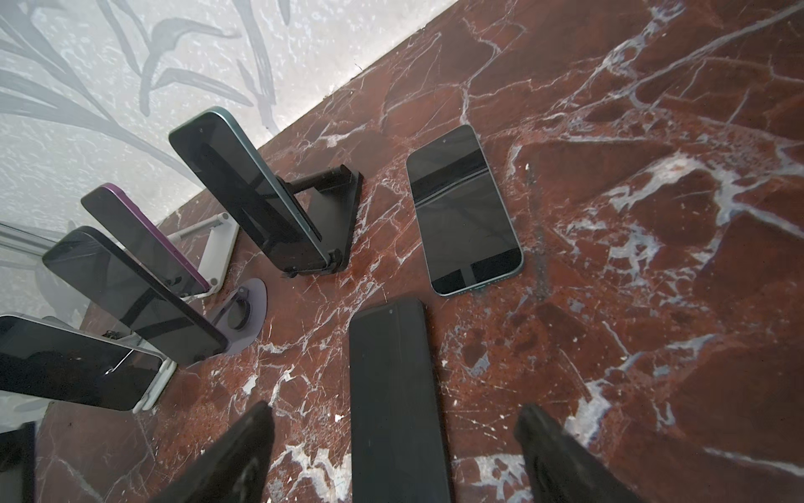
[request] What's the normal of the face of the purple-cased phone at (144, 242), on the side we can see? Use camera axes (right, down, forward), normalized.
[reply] (-0.20, 0.61, -0.77)
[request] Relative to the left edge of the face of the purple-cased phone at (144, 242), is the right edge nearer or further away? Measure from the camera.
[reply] nearer
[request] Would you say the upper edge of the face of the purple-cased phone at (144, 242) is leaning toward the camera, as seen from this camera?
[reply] yes
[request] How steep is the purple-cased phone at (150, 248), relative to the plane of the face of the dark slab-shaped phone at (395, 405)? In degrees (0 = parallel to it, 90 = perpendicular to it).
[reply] 61°
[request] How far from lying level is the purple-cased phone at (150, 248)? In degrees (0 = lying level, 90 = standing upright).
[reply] 63°
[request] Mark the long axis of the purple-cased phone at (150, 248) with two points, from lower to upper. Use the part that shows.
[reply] (199, 297) and (92, 190)
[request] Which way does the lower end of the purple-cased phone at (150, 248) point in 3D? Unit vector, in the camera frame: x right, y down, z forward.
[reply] (0.38, 0.77, 0.51)
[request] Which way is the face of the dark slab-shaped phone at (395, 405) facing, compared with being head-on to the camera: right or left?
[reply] left
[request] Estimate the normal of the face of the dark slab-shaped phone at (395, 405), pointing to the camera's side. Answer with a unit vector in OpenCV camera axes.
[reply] (-0.45, -0.38, -0.81)
